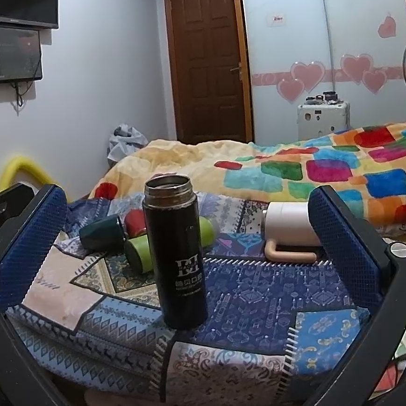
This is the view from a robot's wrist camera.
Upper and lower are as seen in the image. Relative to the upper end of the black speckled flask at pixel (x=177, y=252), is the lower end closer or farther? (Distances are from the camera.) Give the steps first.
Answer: Ends: lower (x=186, y=329); upper (x=169, y=174)
Axis, upper to lower (right, down, forward): x=0.07, y=0.94, z=0.34
Result: farther
